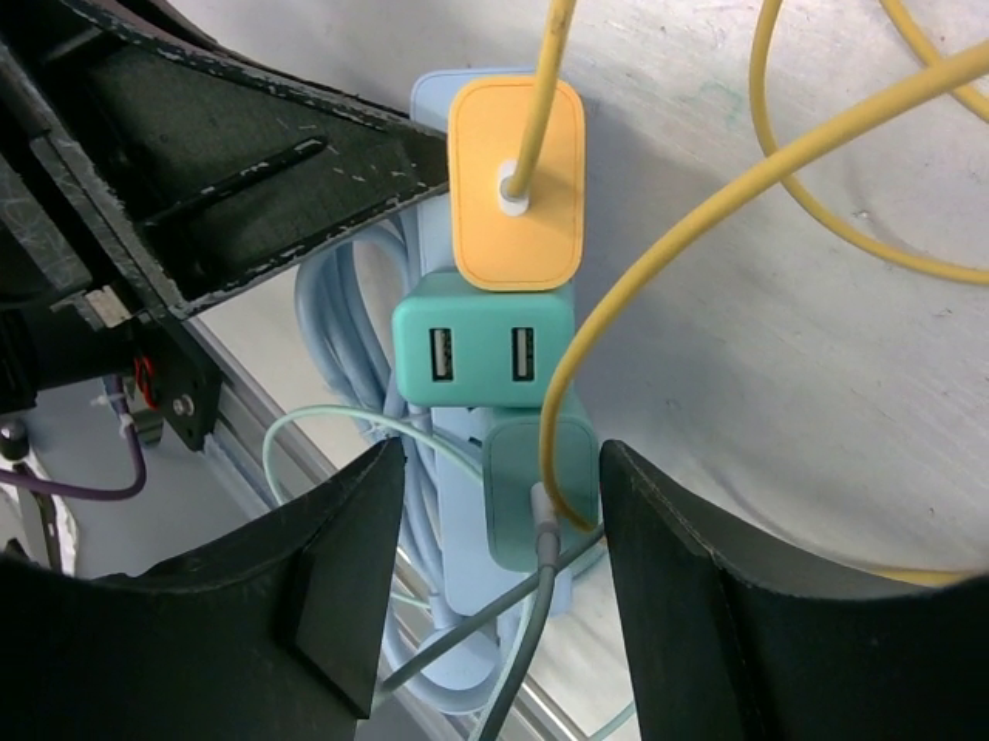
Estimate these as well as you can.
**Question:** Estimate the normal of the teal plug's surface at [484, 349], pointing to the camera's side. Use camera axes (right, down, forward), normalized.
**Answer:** x=-0.11, y=0.28, z=-0.95

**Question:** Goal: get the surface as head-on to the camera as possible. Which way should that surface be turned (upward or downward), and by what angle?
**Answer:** turn it 14° up

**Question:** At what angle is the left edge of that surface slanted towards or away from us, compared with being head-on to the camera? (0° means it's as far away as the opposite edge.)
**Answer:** 7° away

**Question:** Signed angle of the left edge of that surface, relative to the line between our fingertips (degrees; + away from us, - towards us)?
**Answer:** 5

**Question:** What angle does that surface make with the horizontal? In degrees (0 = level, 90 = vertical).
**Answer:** 31°

